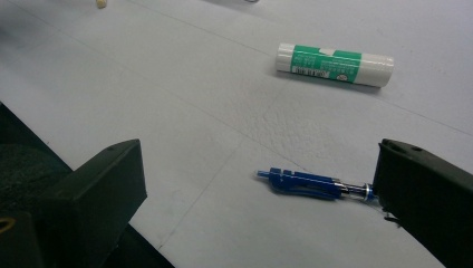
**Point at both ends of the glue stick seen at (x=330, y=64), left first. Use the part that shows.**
(x=276, y=56) and (x=391, y=73)

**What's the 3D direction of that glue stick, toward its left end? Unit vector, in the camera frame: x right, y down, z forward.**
x=-0.94, y=-0.23, z=0.26

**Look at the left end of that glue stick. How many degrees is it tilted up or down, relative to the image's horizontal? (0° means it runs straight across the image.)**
9 degrees up

